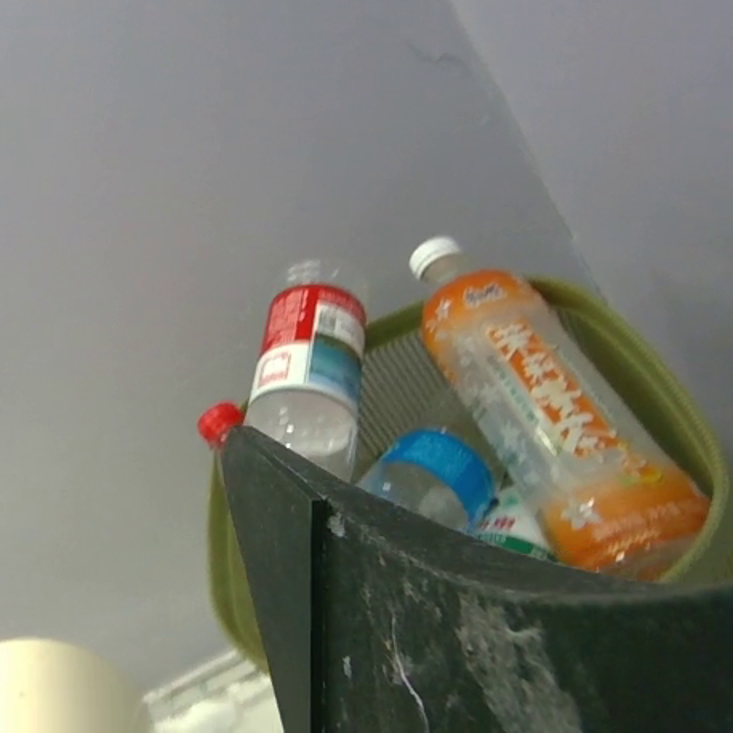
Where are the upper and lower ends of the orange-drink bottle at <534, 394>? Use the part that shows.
<430, 240> and <658, 577>
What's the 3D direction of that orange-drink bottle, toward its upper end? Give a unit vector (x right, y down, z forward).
(-0.36, -0.77, 0.52)
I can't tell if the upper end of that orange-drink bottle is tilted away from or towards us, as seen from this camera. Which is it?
Away
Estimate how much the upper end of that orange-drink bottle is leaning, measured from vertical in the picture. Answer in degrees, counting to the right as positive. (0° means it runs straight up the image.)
-34
